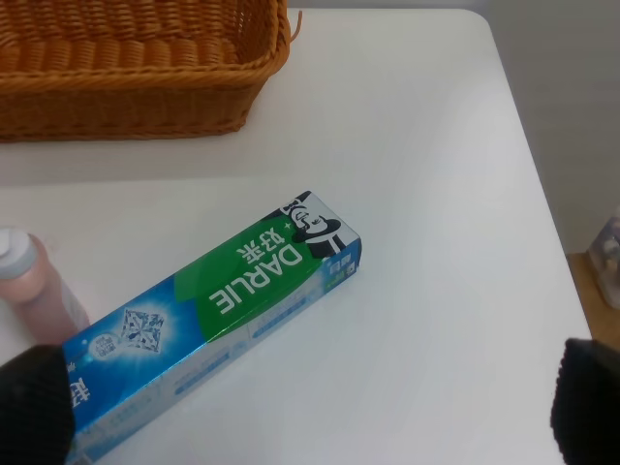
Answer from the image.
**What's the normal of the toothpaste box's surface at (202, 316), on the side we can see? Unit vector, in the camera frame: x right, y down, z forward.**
[0.02, -0.59, -0.80]

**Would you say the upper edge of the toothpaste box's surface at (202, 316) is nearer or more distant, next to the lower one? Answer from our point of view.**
more distant

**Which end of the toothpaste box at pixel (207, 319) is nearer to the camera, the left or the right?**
left

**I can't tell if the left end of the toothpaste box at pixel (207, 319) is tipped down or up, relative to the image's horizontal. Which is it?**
down

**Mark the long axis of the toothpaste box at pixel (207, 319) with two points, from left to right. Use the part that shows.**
(45, 435) and (346, 219)

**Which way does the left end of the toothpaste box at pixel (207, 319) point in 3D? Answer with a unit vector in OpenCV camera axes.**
[-0.75, 0.53, -0.41]

